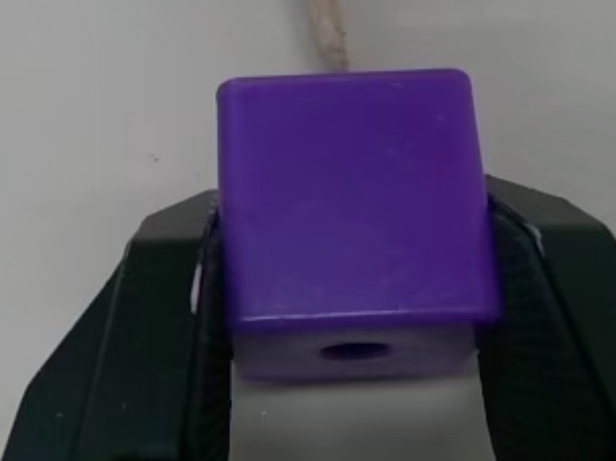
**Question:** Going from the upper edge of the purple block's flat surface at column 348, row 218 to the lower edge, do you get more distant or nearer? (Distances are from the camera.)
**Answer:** Nearer

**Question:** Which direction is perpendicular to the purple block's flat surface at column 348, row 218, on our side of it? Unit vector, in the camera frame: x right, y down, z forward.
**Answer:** x=0.00, y=-0.35, z=-0.93

